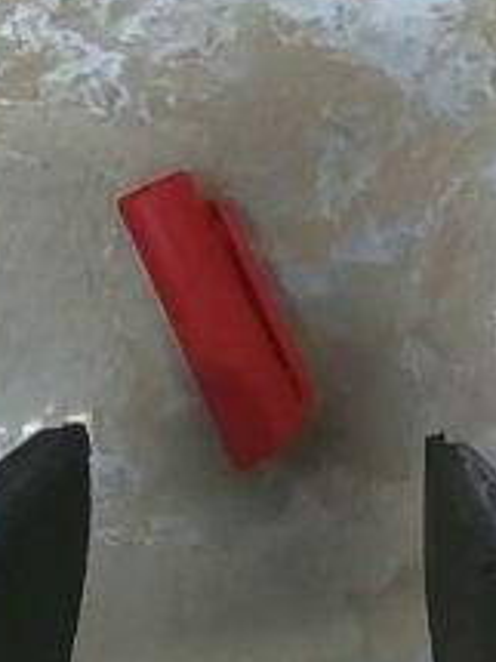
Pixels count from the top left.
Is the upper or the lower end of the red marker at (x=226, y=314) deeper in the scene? Lower.
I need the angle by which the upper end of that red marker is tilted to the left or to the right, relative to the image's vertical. Left by 25 degrees.
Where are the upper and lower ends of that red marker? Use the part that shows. (x=161, y=179) and (x=290, y=450)
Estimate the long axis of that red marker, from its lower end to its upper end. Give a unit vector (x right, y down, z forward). [-0.42, -0.89, -0.18]
